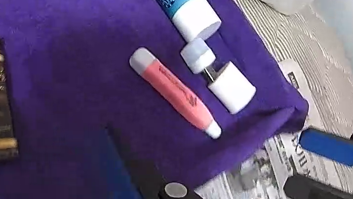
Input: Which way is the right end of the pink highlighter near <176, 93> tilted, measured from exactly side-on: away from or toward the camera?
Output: away from the camera
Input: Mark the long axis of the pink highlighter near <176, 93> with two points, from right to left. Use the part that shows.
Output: <218, 135> and <133, 53>
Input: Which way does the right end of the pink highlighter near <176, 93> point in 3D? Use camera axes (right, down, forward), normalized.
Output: (0.72, 0.66, 0.19)
